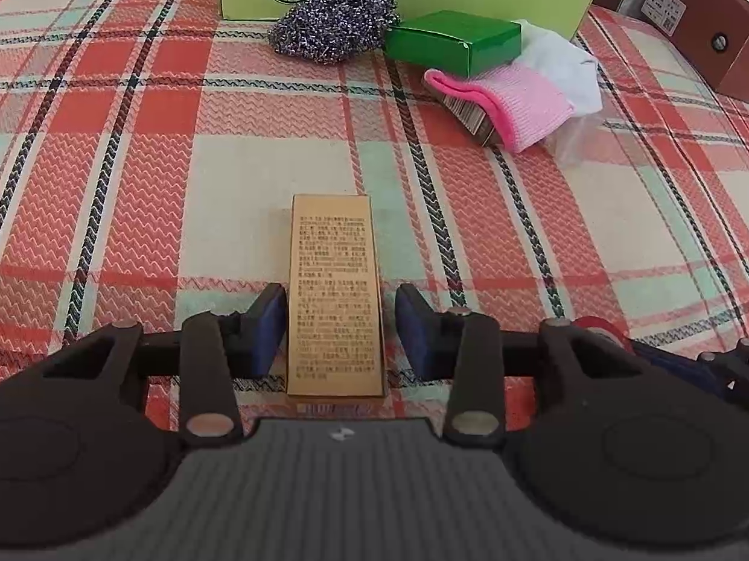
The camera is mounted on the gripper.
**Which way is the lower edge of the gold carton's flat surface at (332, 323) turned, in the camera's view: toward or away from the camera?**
Toward

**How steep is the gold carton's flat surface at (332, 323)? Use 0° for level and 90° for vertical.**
9 degrees

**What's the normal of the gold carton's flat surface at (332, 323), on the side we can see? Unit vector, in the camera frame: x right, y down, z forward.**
x=0.07, y=-0.45, z=-0.89

